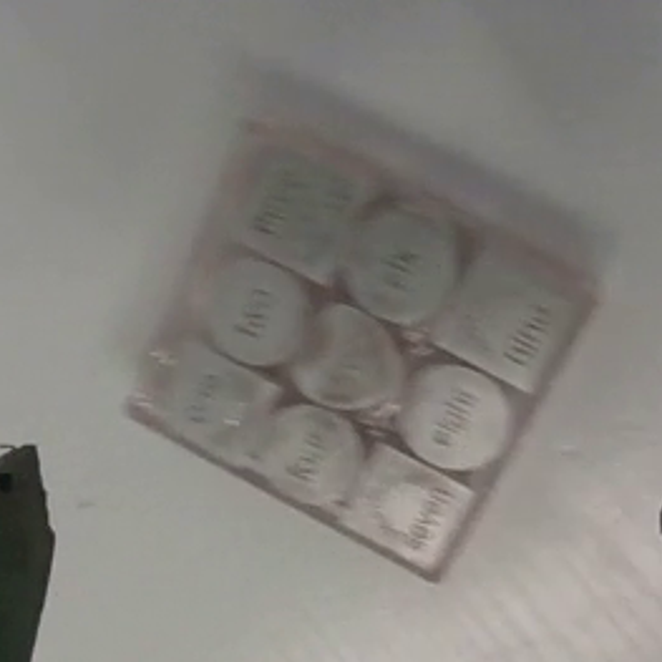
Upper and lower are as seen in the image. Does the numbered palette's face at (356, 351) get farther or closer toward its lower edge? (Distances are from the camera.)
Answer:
farther
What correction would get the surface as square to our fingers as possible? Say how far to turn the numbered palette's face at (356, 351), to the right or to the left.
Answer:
turn it right by 17°
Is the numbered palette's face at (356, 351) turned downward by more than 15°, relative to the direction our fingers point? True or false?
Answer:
false
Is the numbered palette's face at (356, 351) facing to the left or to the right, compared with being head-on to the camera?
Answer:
left
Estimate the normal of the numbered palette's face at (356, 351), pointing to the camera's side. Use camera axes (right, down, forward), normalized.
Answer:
[-0.26, 0.23, -0.94]
